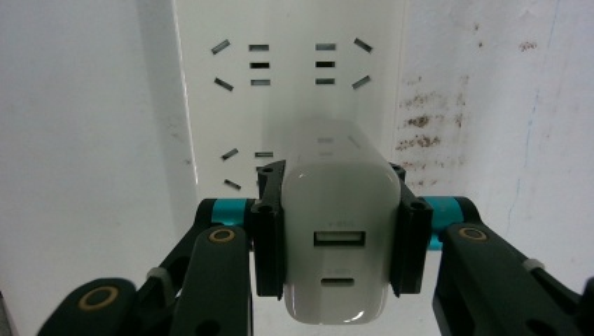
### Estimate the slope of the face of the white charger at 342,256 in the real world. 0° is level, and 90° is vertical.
2°

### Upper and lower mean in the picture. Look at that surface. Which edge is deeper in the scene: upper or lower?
the lower edge

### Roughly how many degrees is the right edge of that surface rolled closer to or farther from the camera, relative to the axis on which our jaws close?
0°

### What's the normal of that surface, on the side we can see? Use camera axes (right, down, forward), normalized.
(0.01, 0.30, -0.95)

